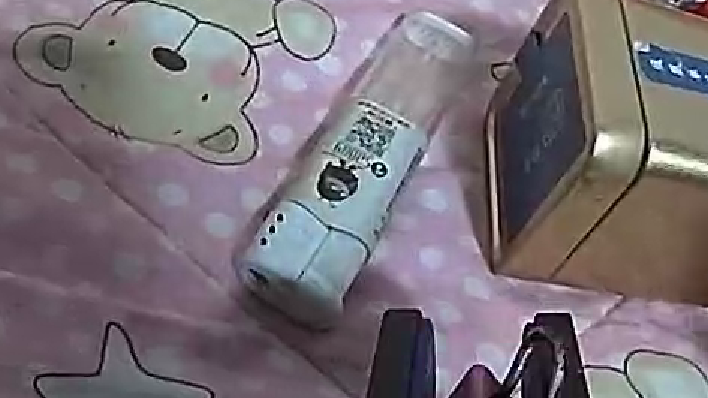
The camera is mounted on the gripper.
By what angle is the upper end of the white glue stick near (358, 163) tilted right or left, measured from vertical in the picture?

30° right

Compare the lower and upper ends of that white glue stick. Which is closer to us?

The lower end

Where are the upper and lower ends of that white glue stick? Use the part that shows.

(443, 19) and (275, 309)

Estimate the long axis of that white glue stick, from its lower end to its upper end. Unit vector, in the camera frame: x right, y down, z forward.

(0.36, -0.64, 0.68)

